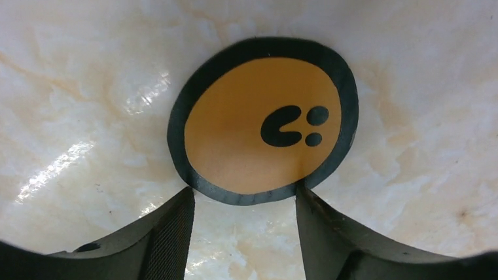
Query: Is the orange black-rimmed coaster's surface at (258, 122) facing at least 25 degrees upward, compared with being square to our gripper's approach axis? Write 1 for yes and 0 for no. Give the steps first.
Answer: Normal (right, down, forward): (0.03, 0.52, -0.86)
Fingers: (-0.01, -0.72, 0.69)
Result: 0
